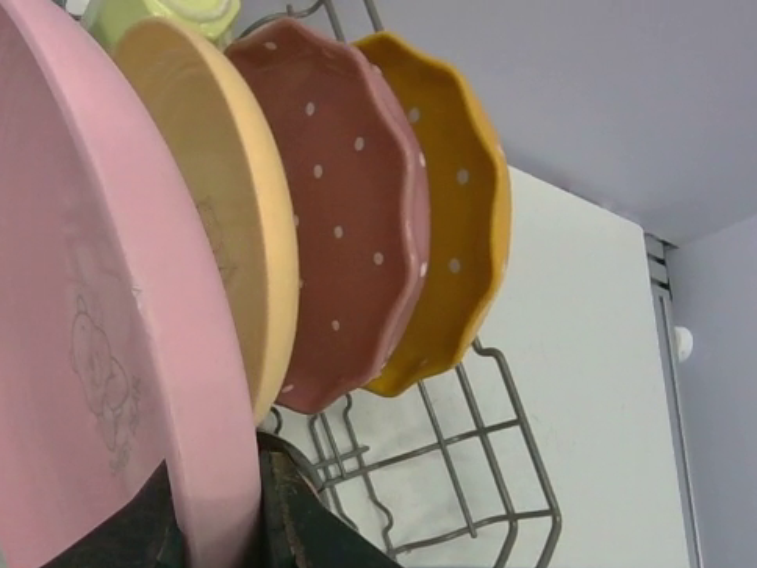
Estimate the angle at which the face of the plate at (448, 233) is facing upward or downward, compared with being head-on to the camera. 4° down
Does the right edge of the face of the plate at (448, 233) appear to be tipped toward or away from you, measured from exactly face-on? toward
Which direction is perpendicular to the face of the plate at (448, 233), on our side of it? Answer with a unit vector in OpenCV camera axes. (-0.66, 0.11, -0.74)
